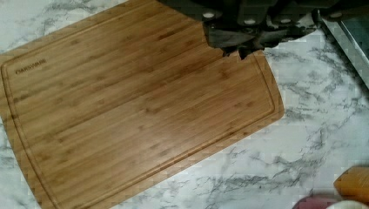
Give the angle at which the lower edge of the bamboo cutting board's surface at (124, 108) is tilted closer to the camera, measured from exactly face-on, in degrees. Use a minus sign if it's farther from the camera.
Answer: 8
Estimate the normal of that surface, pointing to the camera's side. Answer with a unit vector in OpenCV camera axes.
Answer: x=0.06, y=-0.15, z=-0.99
